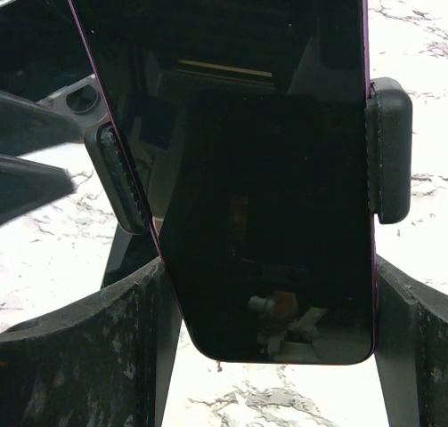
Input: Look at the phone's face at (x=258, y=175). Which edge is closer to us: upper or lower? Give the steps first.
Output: Normal (right, down, forward): x=-0.24, y=0.45, z=-0.86
Result: upper
